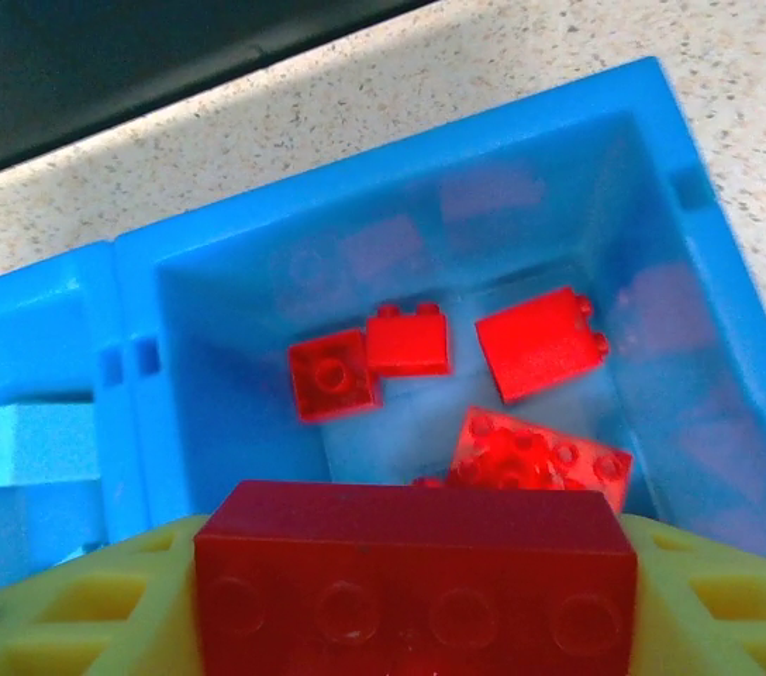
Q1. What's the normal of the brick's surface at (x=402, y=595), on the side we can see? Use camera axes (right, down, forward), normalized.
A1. x=-0.11, y=0.07, z=-0.99

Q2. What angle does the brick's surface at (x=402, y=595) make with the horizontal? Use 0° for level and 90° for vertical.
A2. 18 degrees

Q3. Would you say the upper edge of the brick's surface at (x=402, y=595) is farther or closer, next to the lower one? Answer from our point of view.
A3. closer

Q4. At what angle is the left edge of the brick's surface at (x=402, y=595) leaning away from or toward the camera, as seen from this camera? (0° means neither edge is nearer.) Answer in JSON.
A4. {"direction": "away", "degrees": 5}

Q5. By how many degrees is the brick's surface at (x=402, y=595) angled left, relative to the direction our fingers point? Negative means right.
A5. 4

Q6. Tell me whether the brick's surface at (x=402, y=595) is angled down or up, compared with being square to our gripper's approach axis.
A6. up

